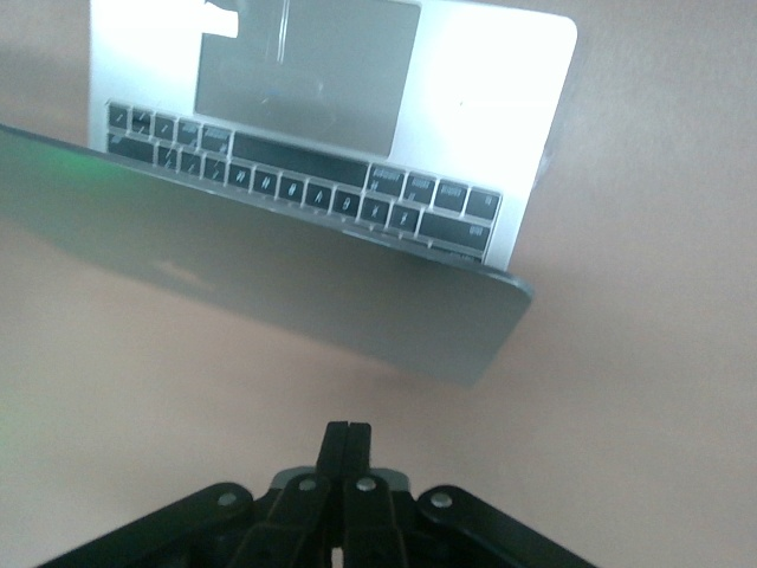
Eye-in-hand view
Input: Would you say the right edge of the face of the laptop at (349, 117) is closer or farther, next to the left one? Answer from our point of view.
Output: closer
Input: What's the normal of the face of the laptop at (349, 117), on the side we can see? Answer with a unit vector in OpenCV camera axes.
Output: [-0.24, 0.21, -0.95]
